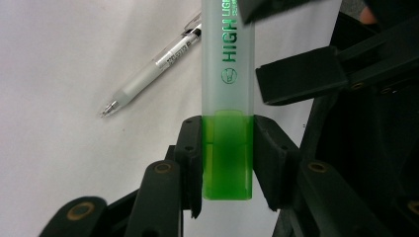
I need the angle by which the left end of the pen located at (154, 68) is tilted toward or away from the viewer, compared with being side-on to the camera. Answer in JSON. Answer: {"direction": "toward", "degrees": 5}
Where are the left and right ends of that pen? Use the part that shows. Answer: (101, 116) and (207, 22)
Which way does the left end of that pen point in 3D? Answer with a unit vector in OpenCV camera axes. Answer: x=-0.72, y=0.69, z=-0.11
